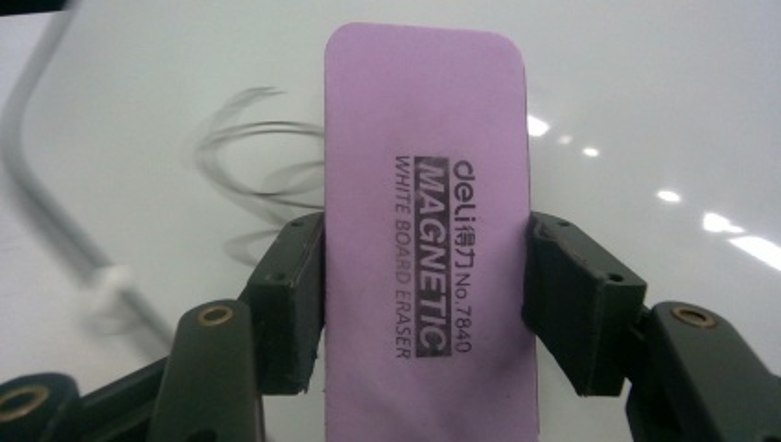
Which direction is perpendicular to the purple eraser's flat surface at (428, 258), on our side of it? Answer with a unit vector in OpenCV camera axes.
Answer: (0.12, -0.07, -0.99)
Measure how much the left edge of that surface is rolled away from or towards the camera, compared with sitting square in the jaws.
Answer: Towards the camera by 6 degrees.
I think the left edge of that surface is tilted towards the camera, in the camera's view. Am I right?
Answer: Yes.
